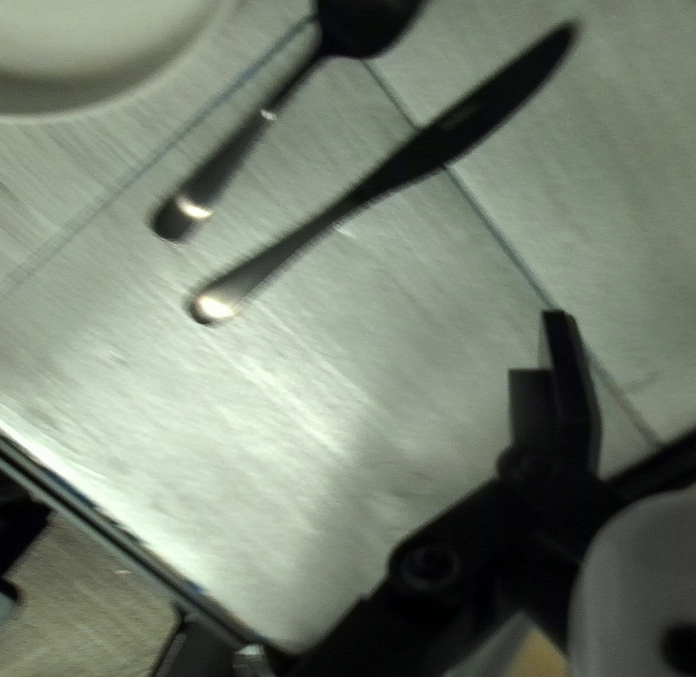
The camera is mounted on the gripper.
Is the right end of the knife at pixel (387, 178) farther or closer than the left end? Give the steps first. Ends: right (583, 40); left (191, 315)
Axis, left to right (right, down, forward): (0.76, -0.50, -0.41)
Result: closer
